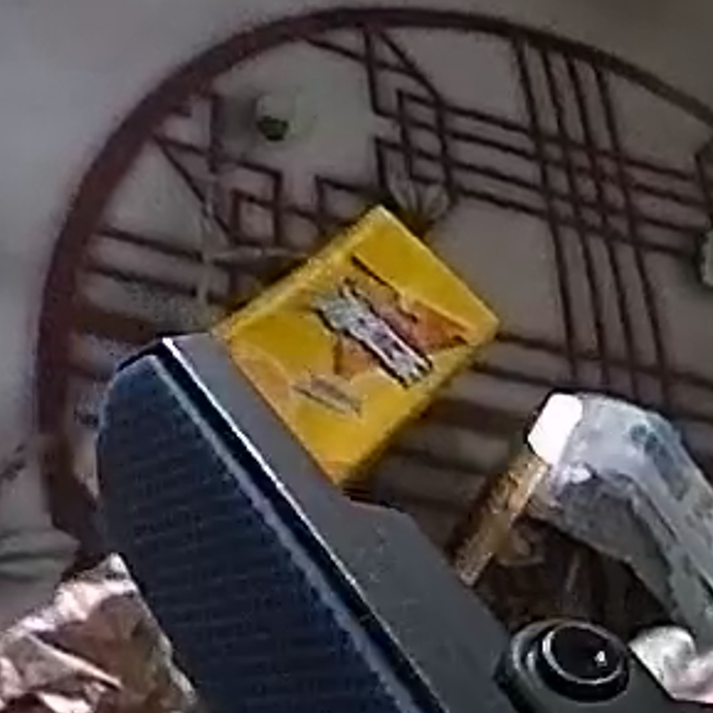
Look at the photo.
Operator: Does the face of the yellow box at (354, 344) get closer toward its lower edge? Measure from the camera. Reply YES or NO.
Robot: YES
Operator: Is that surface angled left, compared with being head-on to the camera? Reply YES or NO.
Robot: NO
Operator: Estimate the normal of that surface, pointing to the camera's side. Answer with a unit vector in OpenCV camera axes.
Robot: x=0.43, y=-0.58, z=-0.69
